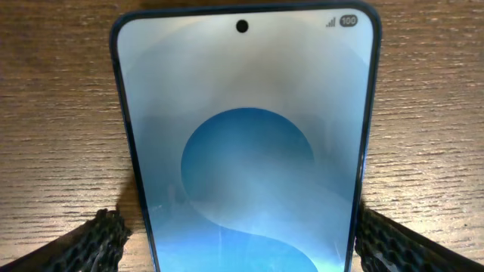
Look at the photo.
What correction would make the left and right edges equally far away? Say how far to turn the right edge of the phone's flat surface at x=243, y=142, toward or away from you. turn it 1 degree away from me
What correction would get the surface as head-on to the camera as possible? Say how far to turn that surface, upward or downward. turn it 20 degrees up
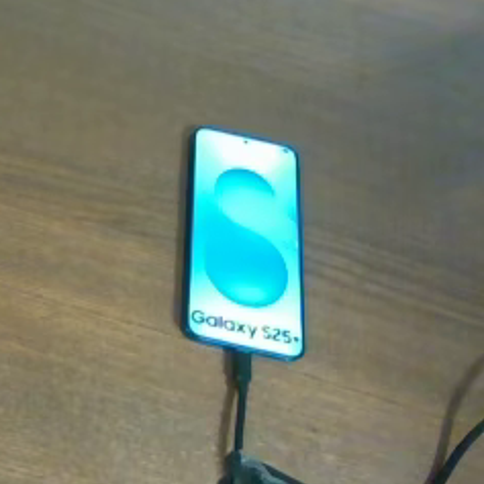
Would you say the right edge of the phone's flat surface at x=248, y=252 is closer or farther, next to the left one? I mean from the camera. farther
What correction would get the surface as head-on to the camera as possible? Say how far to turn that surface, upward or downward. turn it 28 degrees down
